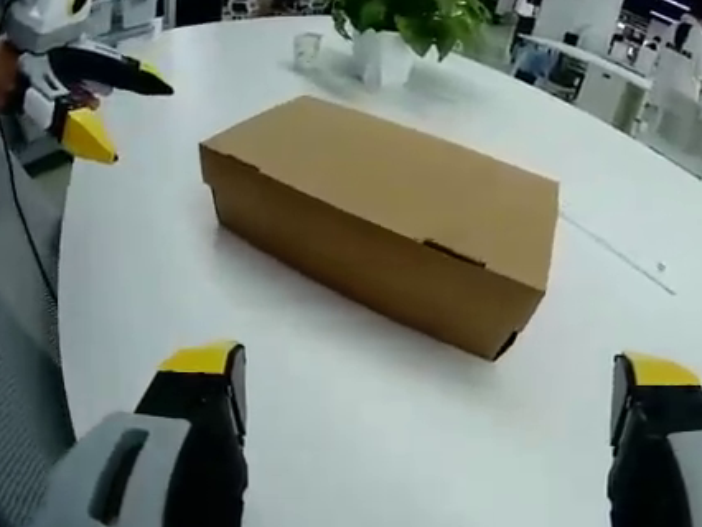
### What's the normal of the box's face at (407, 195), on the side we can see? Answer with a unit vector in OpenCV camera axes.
x=0.05, y=-0.69, z=-0.72

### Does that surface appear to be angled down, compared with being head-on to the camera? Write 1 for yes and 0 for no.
0

